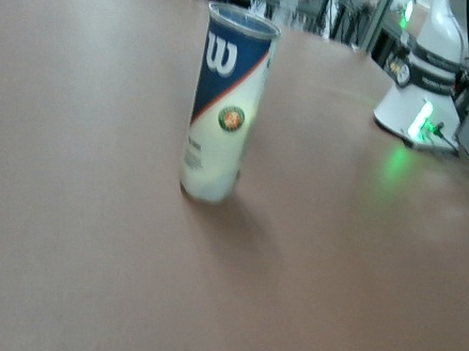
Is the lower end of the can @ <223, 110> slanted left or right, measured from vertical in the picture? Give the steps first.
Ends: lower <204, 201>; upper <244, 7>
Result: left
